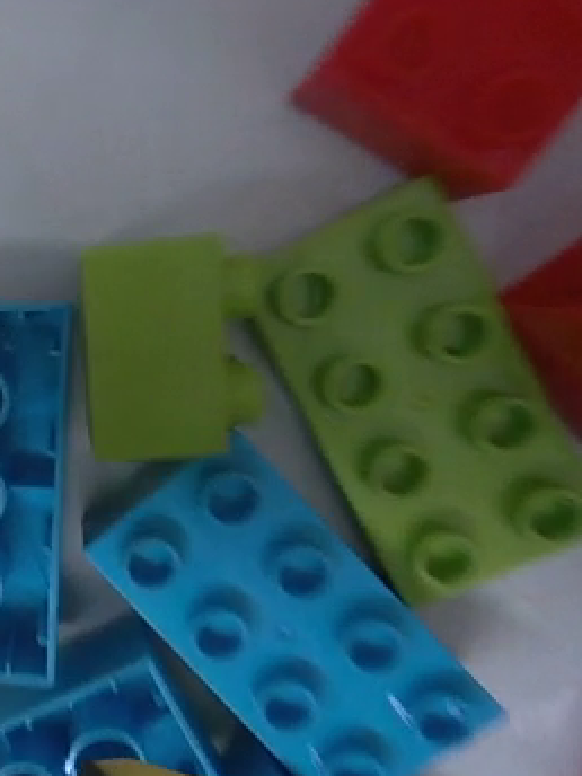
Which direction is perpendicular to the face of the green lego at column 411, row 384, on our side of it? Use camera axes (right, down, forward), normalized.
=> [0.22, 0.10, -0.97]
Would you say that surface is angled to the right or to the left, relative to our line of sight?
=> Right
